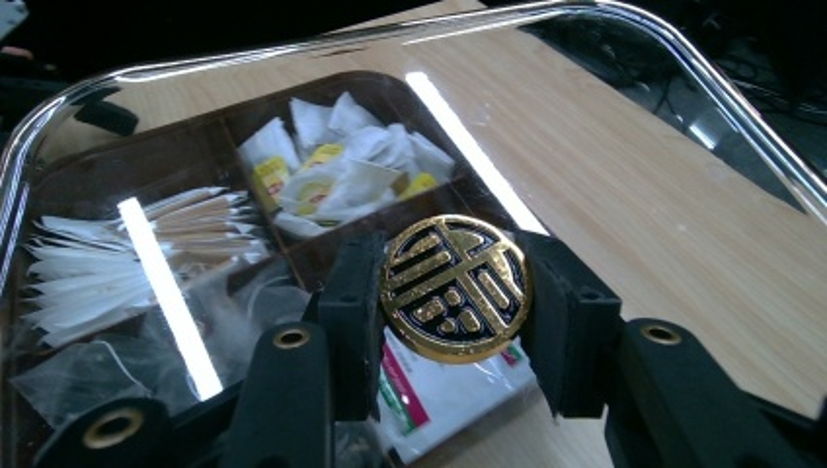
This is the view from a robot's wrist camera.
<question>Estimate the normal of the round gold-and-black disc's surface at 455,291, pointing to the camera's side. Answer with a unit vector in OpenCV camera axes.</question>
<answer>[-0.09, -0.59, -0.80]</answer>
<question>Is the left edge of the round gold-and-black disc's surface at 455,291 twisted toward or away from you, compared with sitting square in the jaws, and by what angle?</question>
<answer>6° away</answer>
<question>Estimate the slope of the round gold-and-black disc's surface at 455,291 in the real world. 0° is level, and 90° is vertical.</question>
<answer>7°</answer>
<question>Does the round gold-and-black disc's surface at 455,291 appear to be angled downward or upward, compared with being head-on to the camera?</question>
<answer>up</answer>
